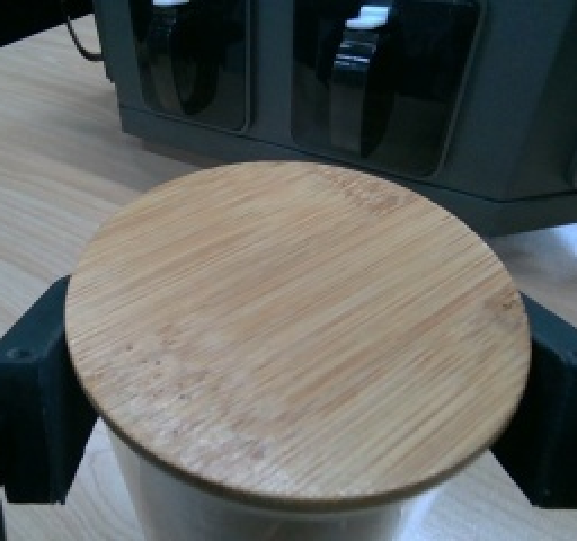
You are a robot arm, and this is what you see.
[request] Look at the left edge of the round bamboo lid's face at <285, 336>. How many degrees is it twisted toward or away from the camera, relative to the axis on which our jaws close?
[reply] 0°
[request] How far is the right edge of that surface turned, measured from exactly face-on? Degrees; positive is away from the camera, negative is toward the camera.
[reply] 6
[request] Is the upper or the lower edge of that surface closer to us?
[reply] lower
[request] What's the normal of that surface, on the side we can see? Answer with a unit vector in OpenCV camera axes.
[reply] [0.08, -0.71, -0.69]
